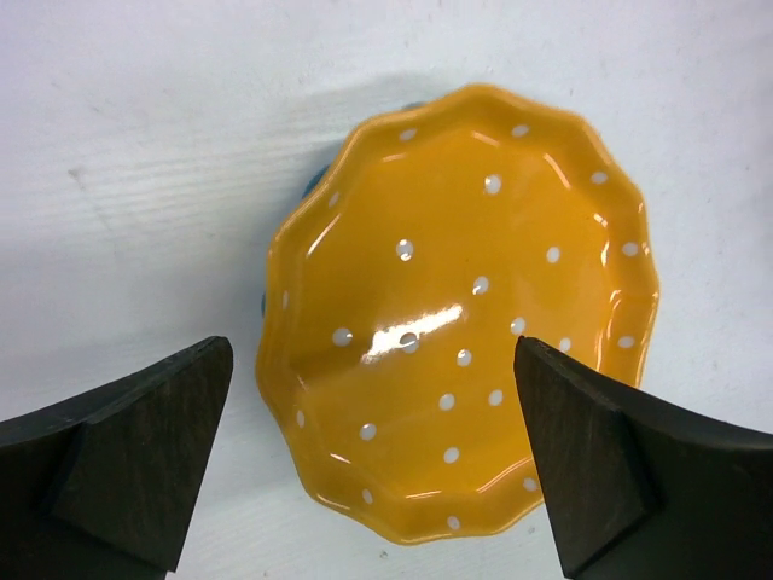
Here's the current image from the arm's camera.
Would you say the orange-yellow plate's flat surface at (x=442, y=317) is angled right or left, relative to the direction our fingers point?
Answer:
Right
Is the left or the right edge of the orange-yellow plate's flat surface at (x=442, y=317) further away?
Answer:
Right
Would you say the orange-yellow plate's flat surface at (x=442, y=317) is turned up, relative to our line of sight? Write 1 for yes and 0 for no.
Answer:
0
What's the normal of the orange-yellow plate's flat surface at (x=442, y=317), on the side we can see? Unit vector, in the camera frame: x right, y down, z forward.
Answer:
x=0.37, y=0.16, z=-0.92
